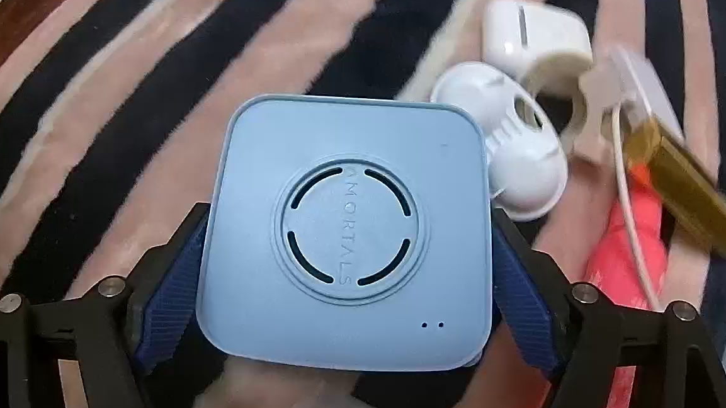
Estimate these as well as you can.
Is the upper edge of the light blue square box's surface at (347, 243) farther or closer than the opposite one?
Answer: Farther.
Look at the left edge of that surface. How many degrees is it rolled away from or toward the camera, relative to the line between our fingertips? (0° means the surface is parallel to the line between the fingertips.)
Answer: Away by 2°.
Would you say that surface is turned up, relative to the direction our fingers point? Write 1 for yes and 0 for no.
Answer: 1
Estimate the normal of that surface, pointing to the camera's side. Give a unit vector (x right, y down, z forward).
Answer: (0.01, -0.26, -0.97)
